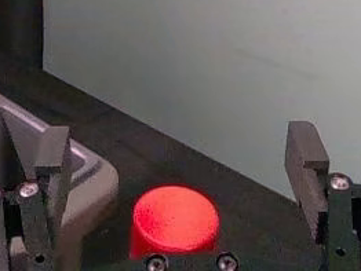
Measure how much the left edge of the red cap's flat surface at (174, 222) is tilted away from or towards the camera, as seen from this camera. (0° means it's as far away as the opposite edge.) Towards by 3°
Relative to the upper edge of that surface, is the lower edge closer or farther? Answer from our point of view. Closer
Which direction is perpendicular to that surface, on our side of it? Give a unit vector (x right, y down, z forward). x=0.05, y=-0.76, z=-0.65
